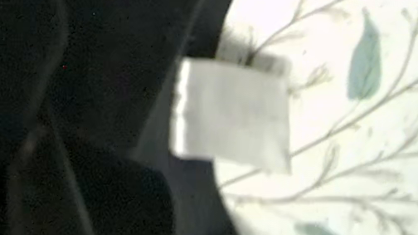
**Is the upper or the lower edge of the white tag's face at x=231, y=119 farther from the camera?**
Lower.

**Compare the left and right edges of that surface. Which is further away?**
Right.

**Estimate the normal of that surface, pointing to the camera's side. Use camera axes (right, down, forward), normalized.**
[0.32, 0.55, -0.77]

